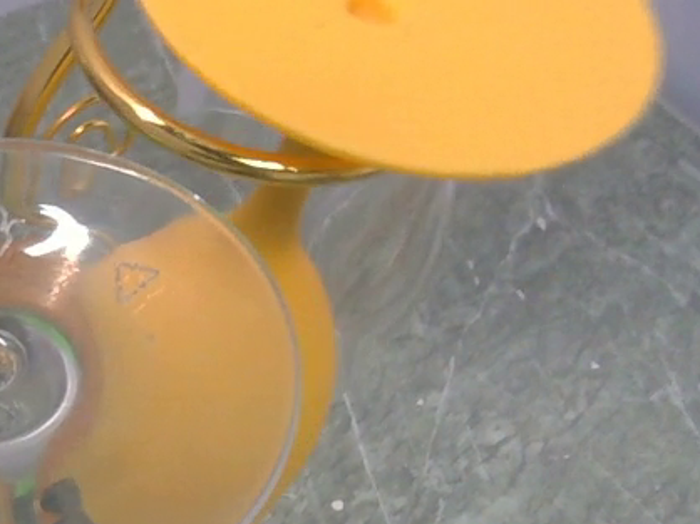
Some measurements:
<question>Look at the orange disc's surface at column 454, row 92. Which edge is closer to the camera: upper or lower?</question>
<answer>lower</answer>
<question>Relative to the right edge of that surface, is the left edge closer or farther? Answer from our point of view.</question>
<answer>closer</answer>
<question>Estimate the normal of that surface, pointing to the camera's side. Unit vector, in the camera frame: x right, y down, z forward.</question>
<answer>(0.32, -0.63, -0.71)</answer>
